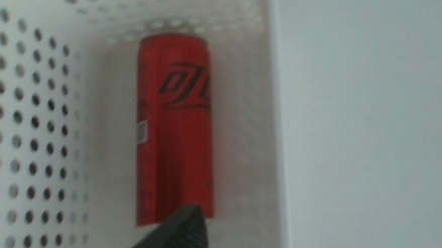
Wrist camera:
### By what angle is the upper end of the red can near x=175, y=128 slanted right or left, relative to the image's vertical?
1 degree left

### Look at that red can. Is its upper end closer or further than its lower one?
Further

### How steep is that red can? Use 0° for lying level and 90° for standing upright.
3 degrees

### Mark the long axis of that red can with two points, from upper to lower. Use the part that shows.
x=174, y=34 and x=176, y=222

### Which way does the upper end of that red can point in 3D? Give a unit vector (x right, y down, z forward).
x=-0.03, y=-0.98, z=0.17

